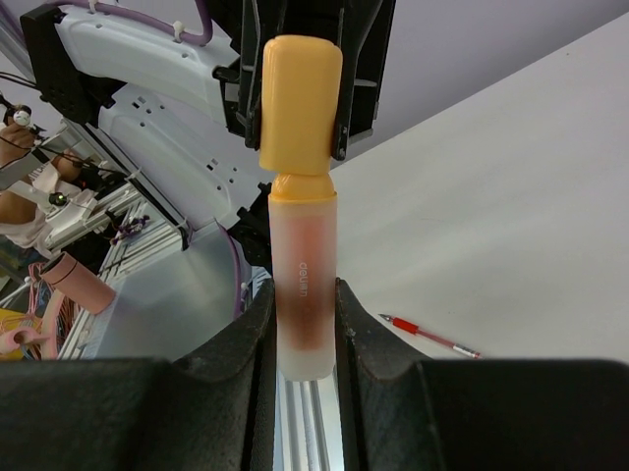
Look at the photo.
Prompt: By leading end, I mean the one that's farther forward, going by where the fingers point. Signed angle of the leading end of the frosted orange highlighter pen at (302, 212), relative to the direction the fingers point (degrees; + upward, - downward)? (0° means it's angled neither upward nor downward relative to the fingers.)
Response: 59

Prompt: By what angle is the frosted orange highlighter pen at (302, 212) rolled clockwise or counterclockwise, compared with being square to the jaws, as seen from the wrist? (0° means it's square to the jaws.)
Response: 0°

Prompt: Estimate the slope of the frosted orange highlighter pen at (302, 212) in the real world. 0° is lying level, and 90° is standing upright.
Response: 56°

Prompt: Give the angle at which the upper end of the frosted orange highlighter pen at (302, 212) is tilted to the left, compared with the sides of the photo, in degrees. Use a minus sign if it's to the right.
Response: 1

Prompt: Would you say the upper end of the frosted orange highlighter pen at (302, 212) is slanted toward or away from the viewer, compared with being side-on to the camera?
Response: toward the viewer

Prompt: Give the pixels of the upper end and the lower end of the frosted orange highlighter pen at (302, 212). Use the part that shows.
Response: (298, 35) and (305, 380)

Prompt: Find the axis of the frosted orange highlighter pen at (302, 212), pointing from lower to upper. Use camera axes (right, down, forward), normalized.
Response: (-0.01, -0.95, -0.31)

